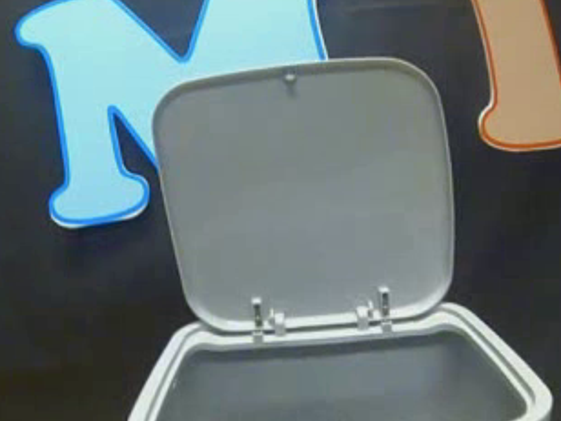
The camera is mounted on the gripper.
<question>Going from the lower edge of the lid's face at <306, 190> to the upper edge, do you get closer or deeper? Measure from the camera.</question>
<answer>closer</answer>
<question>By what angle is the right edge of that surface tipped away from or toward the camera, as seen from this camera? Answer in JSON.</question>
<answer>{"direction": "away", "degrees": 4}</answer>
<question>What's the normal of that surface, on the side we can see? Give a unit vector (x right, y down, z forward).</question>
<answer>x=0.02, y=0.22, z=-0.98</answer>
